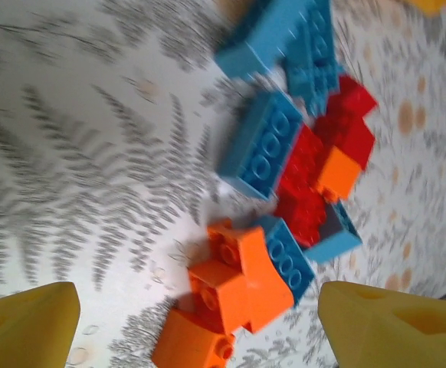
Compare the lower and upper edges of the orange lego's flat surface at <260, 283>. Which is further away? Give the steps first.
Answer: Normal (right, down, forward): x=0.62, y=0.08, z=-0.78
Result: Lower.
